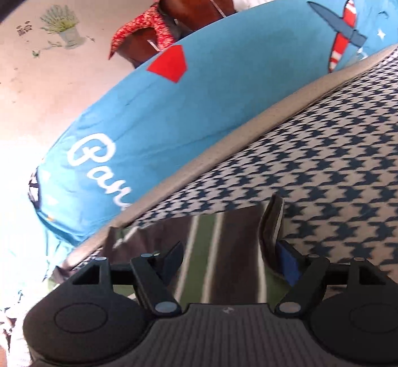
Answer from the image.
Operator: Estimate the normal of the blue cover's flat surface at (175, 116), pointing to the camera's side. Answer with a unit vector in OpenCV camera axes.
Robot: (0.01, 0.27, -0.96)
